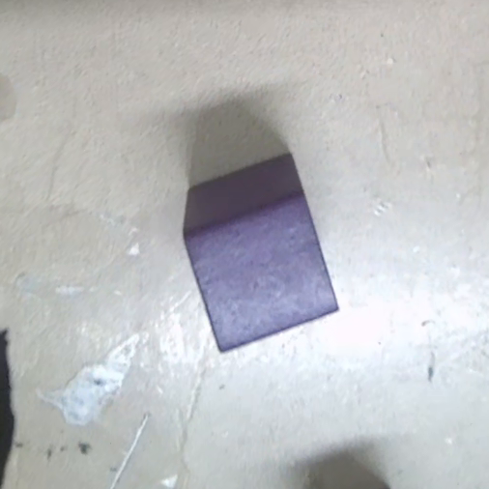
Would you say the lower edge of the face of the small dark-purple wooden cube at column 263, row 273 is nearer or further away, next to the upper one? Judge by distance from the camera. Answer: Further away.
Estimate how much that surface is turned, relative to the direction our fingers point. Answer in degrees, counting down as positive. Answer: -22
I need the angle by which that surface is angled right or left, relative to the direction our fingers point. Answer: Right by 4°.
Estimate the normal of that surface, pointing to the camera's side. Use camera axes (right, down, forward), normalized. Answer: [0.03, 0.42, -0.91]
